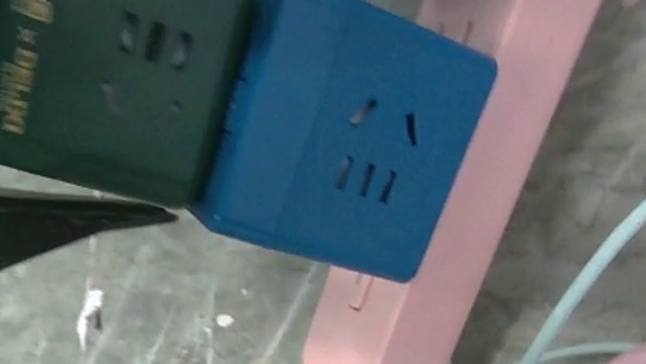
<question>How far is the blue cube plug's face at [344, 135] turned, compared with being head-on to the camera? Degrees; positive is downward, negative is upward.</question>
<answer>10</answer>
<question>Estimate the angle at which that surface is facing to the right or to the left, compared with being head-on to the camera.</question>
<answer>29 degrees to the right.</answer>
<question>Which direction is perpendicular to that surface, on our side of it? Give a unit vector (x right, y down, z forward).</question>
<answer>x=0.45, y=0.21, z=-0.87</answer>
